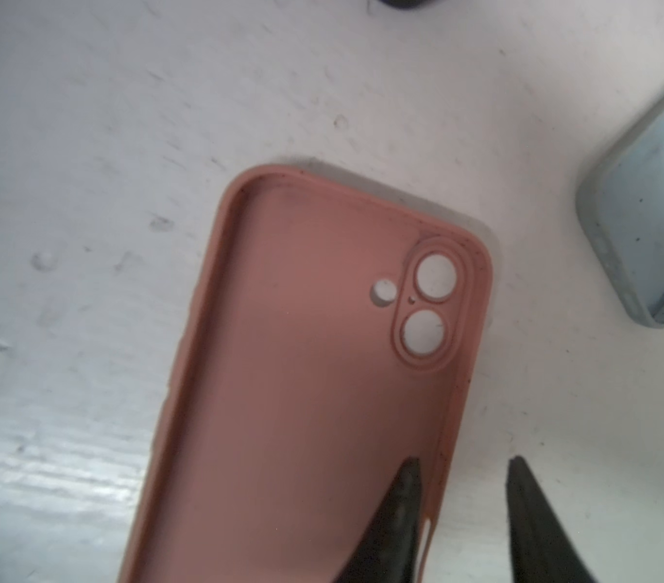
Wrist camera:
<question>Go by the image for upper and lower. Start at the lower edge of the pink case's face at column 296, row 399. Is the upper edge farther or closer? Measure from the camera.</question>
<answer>Closer</answer>
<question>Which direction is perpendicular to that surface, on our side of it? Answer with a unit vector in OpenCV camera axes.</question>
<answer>x=0.06, y=0.08, z=-1.00</answer>
